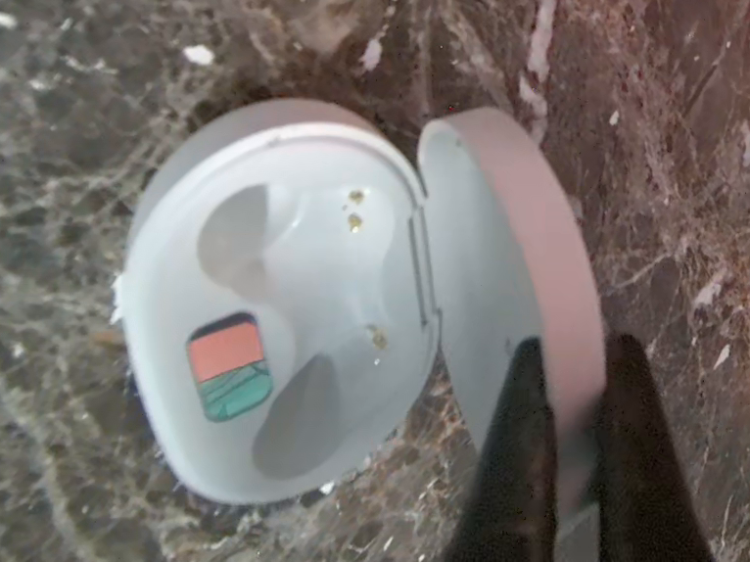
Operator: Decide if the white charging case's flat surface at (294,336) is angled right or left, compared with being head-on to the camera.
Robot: Right.
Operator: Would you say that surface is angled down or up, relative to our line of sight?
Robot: Down.
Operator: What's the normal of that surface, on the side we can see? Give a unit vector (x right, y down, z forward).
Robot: x=0.35, y=0.53, z=-0.78
